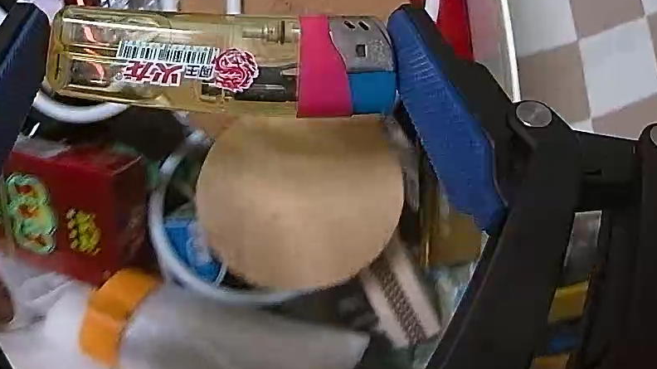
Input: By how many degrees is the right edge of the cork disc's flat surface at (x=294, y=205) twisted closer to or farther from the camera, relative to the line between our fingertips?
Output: 14 degrees closer to the camera
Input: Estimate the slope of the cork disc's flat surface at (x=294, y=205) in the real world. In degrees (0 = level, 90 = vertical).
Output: 7 degrees
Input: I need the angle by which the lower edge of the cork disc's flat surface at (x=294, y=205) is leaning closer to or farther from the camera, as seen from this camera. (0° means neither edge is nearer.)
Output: 4 degrees farther from the camera
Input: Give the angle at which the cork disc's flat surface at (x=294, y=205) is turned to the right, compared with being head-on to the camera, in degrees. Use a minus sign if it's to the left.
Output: -6
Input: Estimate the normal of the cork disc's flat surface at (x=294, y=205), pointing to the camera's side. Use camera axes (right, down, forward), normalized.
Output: x=-0.03, y=0.03, z=-1.00
